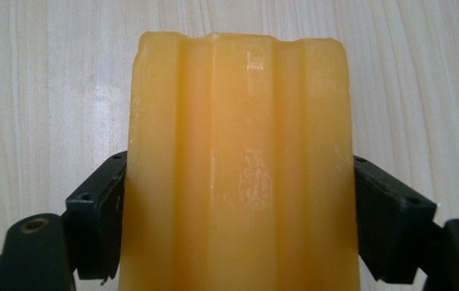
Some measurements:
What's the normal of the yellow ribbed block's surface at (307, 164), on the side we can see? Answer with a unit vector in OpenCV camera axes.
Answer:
[0.08, -0.10, -0.99]
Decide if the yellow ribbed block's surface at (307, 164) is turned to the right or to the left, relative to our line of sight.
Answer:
right
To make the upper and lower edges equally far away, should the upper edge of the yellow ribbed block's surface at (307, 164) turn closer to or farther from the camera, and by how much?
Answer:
turn it 2 degrees closer to the camera
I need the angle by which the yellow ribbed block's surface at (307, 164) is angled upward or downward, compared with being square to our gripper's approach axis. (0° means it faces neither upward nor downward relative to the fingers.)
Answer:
23 degrees up
